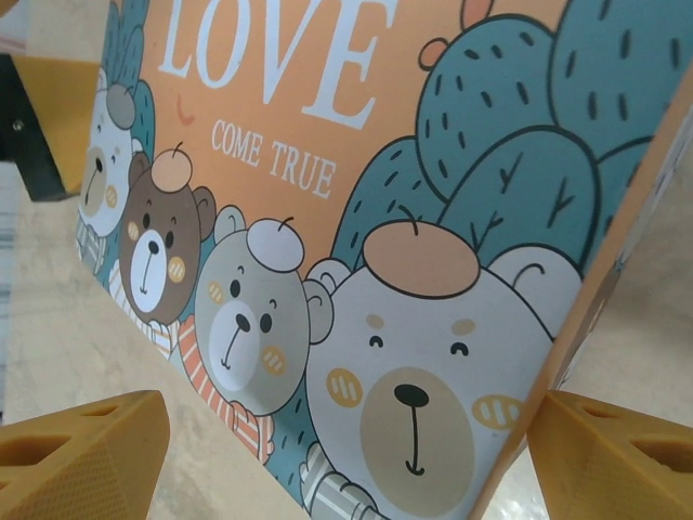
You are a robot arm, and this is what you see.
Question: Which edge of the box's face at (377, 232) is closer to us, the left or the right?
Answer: Right

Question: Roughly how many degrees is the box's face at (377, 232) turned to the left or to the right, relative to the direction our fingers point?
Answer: Left by 38 degrees

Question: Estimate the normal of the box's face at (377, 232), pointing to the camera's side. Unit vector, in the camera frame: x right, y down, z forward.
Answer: (-0.59, 0.07, -0.80)

